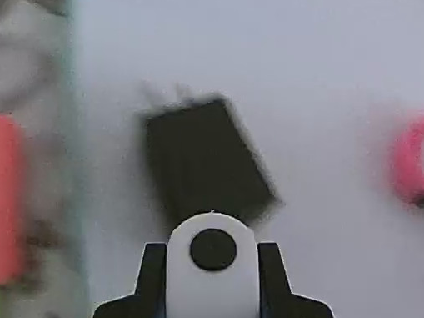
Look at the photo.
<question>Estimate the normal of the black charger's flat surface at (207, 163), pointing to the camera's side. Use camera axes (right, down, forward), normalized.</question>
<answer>[0.18, -0.43, -0.89]</answer>
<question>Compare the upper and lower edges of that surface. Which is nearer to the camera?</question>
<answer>lower</answer>
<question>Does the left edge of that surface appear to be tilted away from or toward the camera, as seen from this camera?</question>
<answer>toward</answer>
